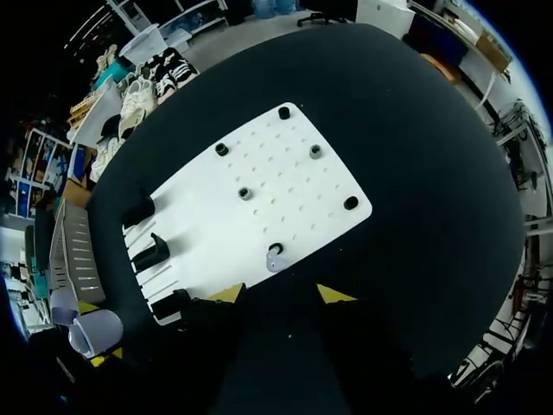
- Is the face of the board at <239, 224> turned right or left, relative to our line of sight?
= left
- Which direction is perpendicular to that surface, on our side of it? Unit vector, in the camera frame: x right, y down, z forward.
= x=-0.15, y=-0.17, z=-0.97
